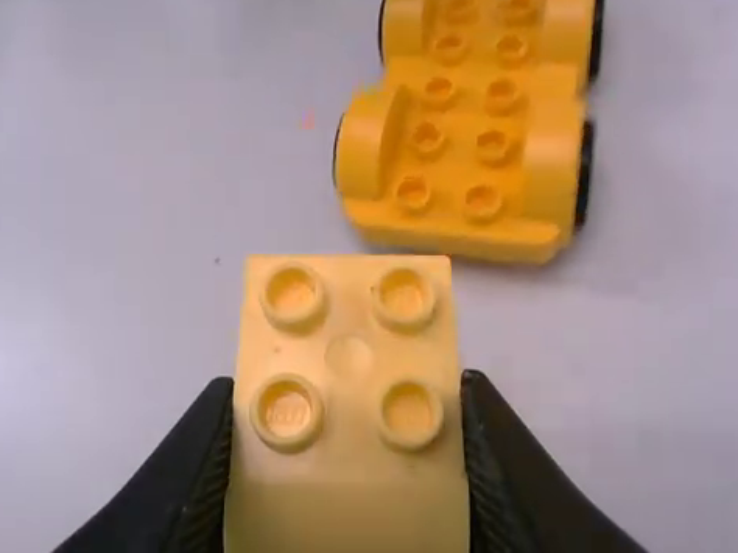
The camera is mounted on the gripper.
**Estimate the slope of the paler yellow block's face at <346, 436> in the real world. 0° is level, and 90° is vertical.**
16°.

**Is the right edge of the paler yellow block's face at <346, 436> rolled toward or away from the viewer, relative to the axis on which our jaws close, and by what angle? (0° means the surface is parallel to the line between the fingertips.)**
Toward the viewer by 1°.

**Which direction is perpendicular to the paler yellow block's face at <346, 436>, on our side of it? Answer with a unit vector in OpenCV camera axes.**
[0.02, -0.26, -0.97]

